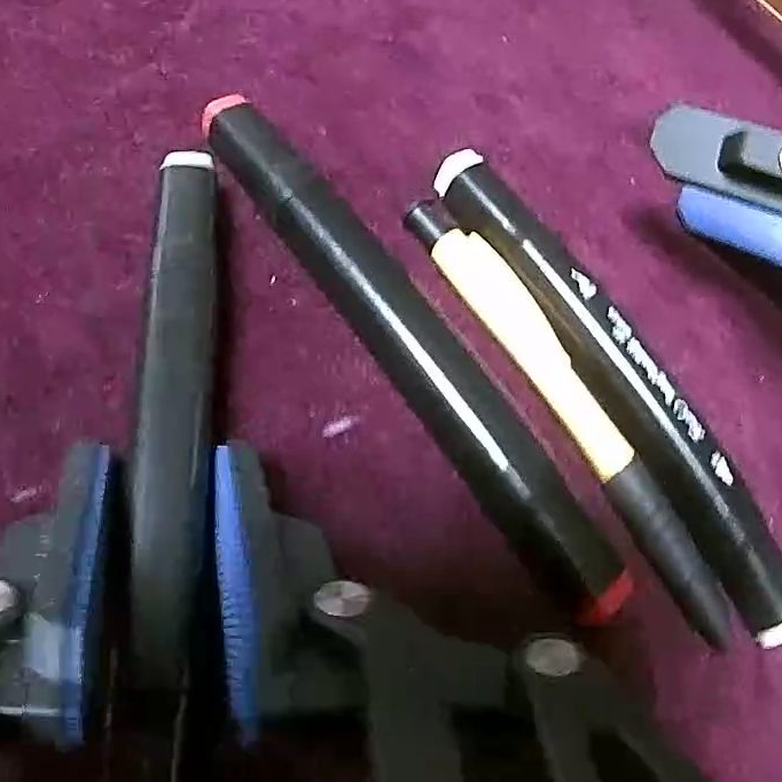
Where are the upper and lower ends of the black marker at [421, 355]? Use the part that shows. [211, 103] and [606, 620]
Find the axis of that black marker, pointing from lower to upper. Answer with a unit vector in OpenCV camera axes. x=-0.59, y=-0.79, z=0.17
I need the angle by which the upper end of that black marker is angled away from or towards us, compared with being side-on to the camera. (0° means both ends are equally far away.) 13° away
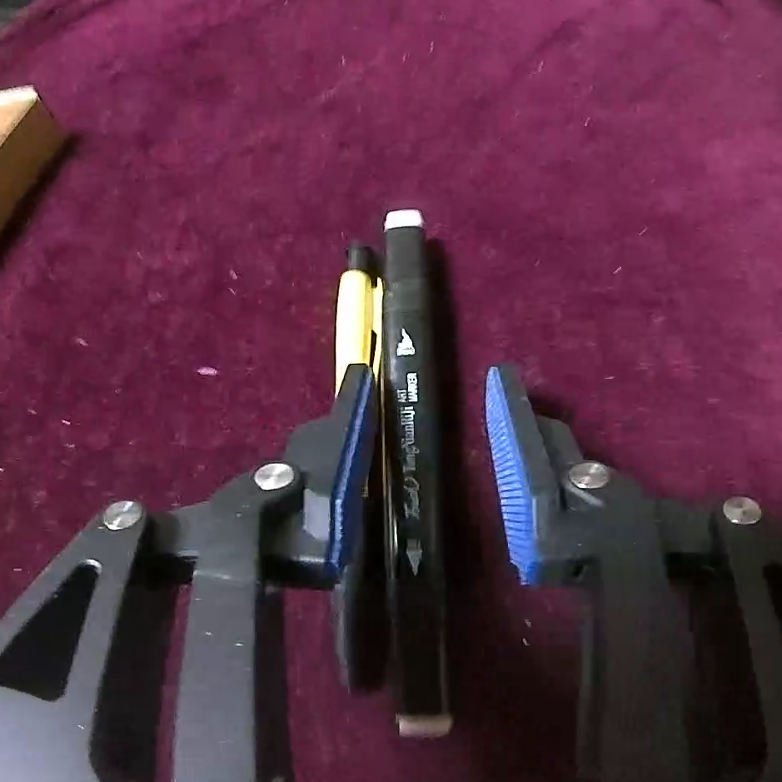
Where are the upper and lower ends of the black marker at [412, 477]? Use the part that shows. [404, 210] and [424, 737]
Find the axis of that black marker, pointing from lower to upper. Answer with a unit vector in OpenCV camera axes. x=-0.01, y=-0.93, z=0.37
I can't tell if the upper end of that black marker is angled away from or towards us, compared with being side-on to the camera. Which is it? away
